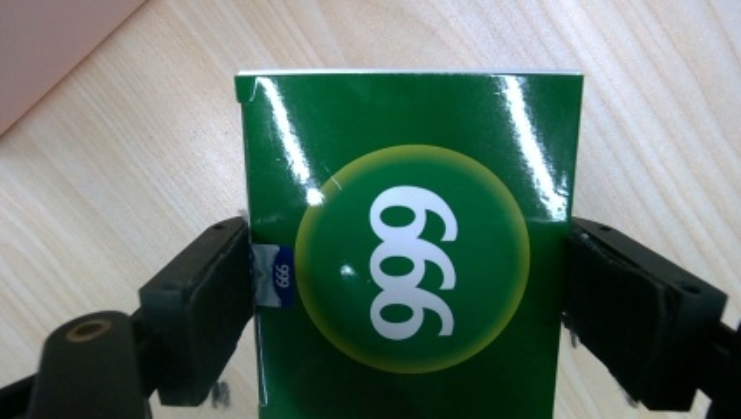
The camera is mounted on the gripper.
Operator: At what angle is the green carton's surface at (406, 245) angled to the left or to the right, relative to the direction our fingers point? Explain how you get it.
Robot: Normal (right, down, forward): (0.01, 0.15, -0.99)
Fingers: (-0.01, -0.30, 0.96)
Result: 0 deg.
